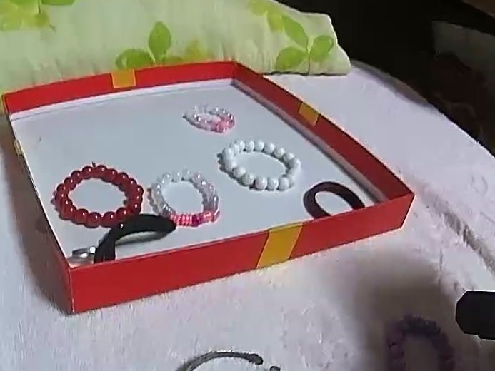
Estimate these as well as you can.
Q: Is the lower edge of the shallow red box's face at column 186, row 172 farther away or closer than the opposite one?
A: Closer.
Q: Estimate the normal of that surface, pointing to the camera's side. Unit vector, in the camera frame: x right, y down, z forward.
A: (0.16, -0.83, -0.53)
